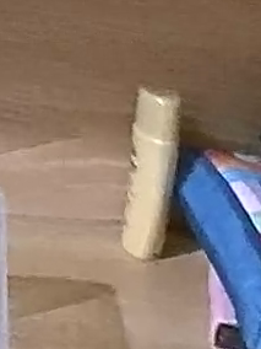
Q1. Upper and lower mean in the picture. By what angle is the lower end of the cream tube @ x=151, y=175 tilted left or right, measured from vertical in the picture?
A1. left by 6 deg

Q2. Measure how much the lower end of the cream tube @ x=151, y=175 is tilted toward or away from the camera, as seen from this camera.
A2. away by 20 deg

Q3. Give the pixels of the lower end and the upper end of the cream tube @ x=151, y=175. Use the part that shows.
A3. x=141, y=261 and x=159, y=89

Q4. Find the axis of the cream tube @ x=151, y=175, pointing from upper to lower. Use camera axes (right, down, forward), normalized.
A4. [-0.11, 0.93, 0.34]

